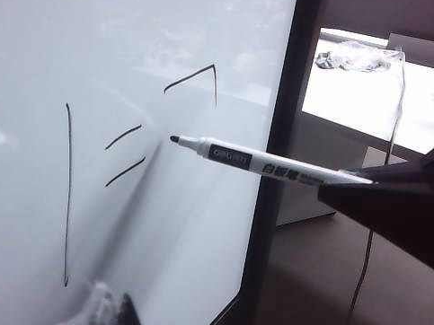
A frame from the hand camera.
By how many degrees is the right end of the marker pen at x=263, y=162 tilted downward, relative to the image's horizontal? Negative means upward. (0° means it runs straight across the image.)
14
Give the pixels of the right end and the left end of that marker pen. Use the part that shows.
x=370, y=188 and x=169, y=139
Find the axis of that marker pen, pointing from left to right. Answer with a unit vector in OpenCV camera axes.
(0.95, 0.24, -0.18)
